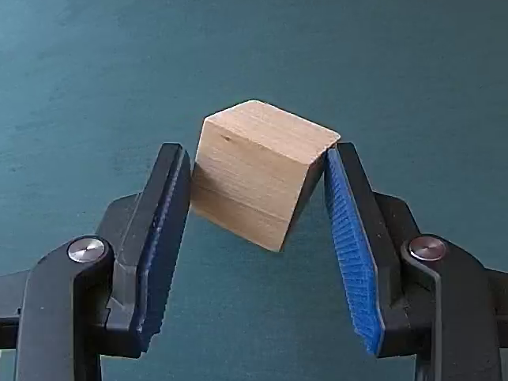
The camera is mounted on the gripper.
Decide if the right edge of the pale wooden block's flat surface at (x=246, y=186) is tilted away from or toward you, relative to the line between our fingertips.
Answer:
Toward
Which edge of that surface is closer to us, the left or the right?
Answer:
Right
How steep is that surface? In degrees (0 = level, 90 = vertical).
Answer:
57°
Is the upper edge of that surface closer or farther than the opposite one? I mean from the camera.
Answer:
Closer
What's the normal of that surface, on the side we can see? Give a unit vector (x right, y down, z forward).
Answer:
x=-0.40, y=0.47, z=-0.78
